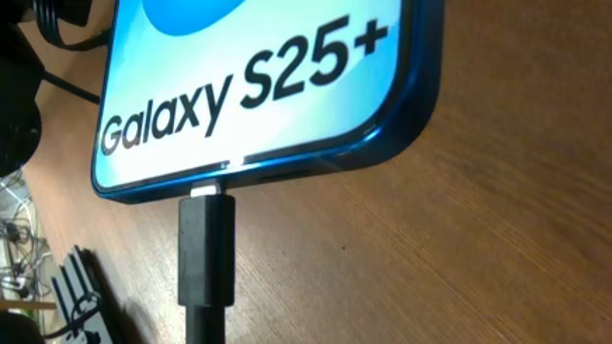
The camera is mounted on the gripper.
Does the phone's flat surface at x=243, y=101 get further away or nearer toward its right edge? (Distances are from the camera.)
nearer
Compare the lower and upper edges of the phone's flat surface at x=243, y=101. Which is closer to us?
lower
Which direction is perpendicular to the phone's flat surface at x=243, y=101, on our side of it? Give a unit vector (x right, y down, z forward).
(-0.56, -0.30, -0.77)
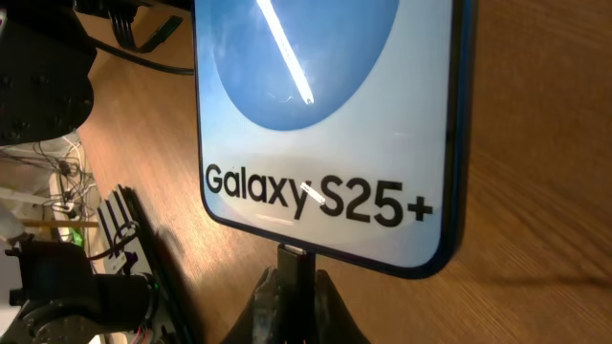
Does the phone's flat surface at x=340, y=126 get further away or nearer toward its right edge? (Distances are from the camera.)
nearer
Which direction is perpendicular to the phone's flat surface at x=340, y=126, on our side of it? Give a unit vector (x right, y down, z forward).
(-0.58, 0.06, -0.81)
